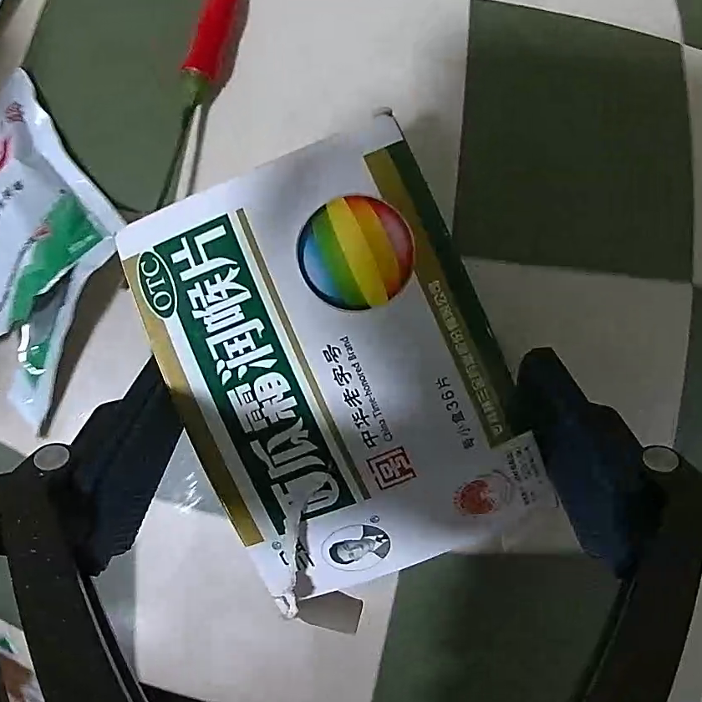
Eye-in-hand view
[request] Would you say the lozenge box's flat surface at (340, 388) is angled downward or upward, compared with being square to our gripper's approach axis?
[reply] up
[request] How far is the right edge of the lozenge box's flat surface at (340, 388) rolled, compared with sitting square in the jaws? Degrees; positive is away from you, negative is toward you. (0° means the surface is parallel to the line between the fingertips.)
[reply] 2
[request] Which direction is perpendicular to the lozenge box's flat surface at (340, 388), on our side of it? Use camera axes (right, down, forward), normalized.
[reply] x=0.03, y=0.05, z=-1.00
